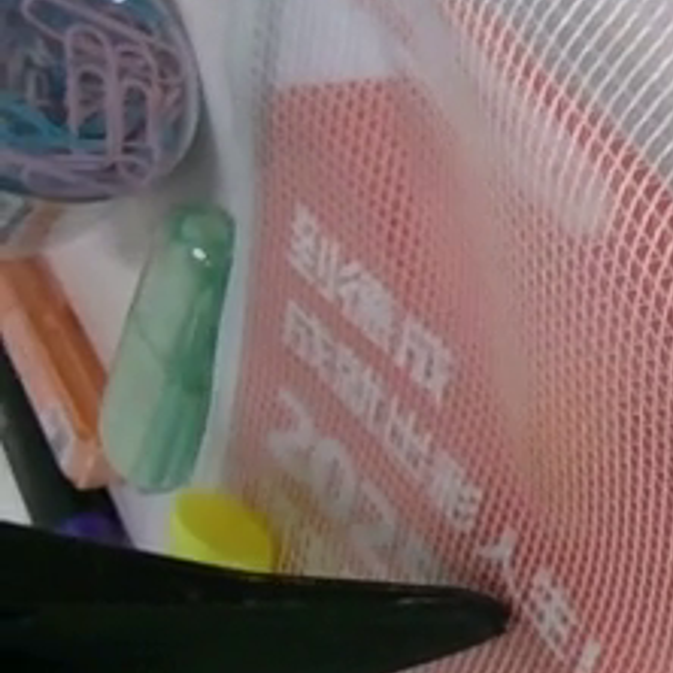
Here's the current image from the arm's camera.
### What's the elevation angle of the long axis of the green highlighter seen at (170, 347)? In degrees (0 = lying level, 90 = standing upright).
2 degrees

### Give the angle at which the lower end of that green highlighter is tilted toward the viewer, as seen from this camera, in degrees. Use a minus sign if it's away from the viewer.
-43

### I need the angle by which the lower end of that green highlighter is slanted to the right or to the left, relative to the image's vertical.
left by 13 degrees

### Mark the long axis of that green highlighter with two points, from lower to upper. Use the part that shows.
(137, 490) and (204, 202)

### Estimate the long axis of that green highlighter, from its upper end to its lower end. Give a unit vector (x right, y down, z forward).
x=-0.26, y=0.73, z=0.64

